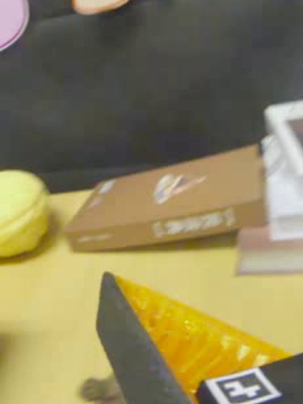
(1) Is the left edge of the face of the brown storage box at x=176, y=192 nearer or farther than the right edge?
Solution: farther
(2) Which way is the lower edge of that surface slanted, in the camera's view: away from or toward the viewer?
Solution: toward the viewer
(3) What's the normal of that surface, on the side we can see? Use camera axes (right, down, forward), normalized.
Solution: x=-0.29, y=-0.84, z=-0.46
